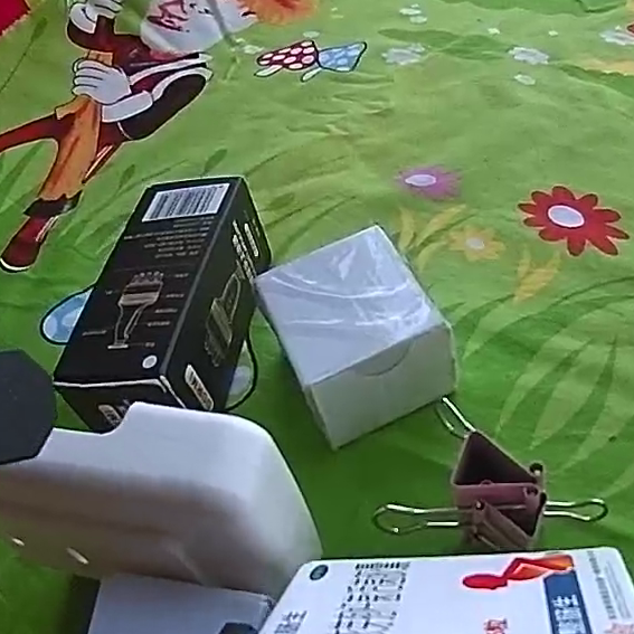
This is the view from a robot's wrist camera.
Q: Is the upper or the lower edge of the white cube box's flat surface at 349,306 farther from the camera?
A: upper
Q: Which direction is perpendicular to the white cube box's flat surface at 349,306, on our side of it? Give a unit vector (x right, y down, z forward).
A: (-0.23, -0.62, -0.75)
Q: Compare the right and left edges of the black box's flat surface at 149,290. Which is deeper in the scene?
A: left
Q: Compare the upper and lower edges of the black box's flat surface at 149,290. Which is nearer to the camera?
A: lower
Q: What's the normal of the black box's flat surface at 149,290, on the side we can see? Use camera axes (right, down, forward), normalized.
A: (-0.24, -0.65, -0.72)
